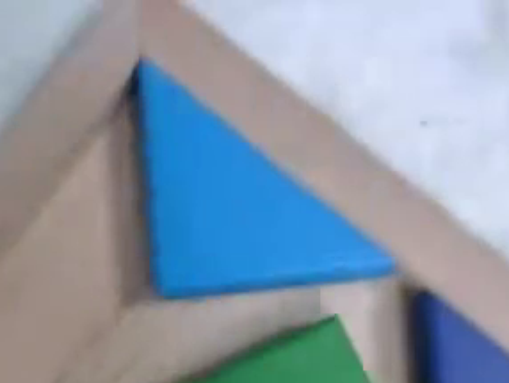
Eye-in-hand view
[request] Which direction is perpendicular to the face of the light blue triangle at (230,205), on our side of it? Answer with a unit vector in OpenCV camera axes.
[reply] [0.05, -0.26, -0.96]
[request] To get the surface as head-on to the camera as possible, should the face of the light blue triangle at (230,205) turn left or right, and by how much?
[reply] turn it left by 1 deg
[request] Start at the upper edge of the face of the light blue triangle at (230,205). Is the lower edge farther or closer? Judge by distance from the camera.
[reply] closer
